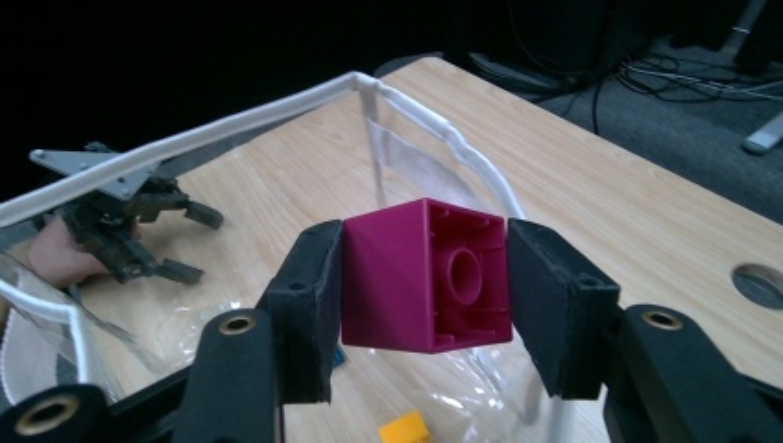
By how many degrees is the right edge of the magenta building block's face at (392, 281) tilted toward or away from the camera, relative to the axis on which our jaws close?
38° toward the camera.
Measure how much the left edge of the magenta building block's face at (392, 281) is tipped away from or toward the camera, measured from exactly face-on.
38° away from the camera.
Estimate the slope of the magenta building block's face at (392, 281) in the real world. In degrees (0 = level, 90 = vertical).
46°.
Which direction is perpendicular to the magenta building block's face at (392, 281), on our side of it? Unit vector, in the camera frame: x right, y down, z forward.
[-0.61, -0.07, -0.79]
